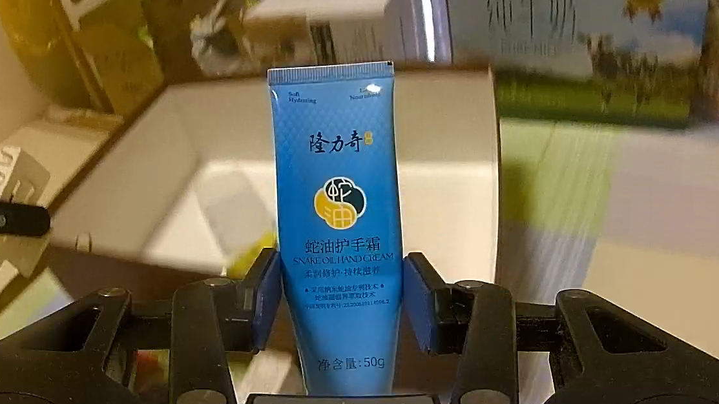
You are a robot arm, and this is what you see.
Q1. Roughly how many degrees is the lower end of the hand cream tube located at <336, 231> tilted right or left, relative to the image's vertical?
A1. 2 degrees right

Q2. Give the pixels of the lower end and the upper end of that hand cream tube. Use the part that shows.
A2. <344, 397> and <329, 64>

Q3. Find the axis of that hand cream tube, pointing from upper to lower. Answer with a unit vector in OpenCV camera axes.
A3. (0.05, 1.00, -0.01)

